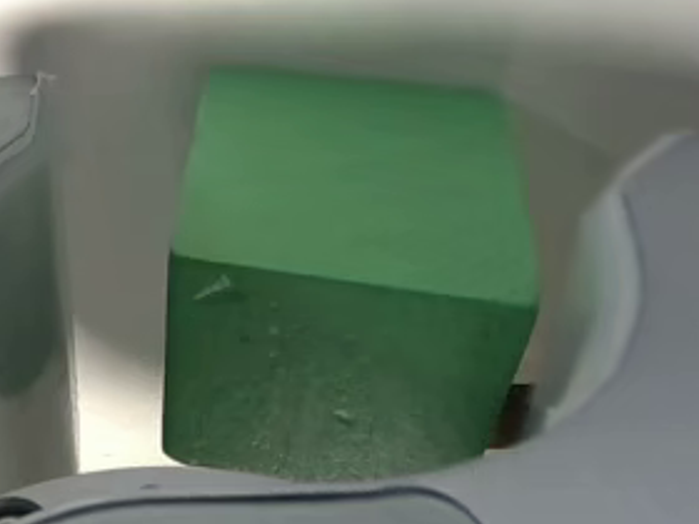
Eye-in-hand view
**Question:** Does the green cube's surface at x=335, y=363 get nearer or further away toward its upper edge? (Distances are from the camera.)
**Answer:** Nearer.

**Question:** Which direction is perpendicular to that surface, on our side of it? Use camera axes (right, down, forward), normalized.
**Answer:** (-0.02, 0.59, -0.81)

